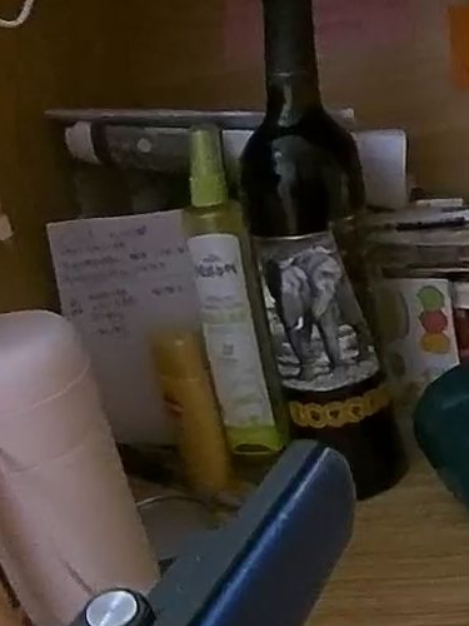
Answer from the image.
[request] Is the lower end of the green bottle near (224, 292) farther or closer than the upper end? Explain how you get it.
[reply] Ends: lower (257, 457); upper (205, 126)
Axis, upper to lower (right, down, forward): [0.16, 0.95, 0.27]
Result: Farther
